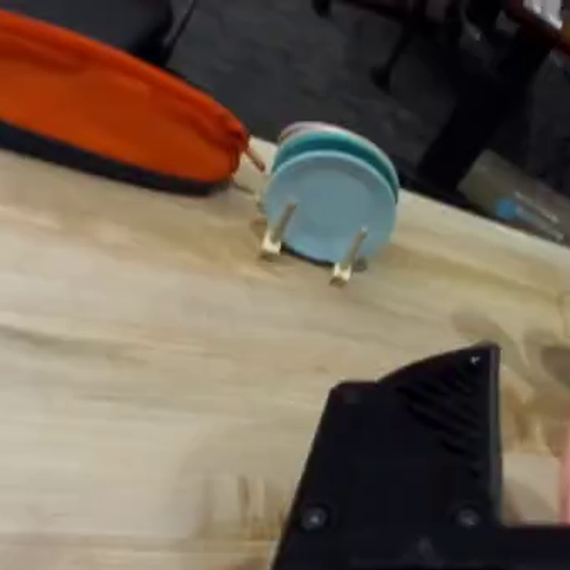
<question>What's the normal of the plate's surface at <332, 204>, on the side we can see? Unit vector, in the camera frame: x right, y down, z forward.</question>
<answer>(-0.12, 0.65, -0.75)</answer>
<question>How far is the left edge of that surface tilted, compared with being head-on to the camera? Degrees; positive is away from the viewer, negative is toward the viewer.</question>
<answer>5</answer>
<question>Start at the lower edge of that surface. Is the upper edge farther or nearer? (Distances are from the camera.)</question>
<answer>Nearer.</answer>
